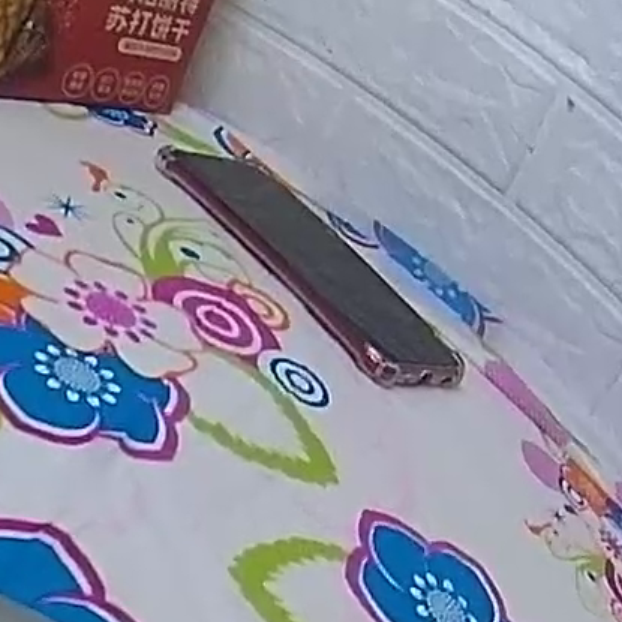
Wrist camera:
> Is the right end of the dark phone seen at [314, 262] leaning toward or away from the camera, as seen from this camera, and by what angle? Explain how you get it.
Ends: right [447, 396]; left [170, 139]
Axis, left to right (right, down, forward): (0.67, 0.60, -0.44)
Result: 28 deg toward the camera
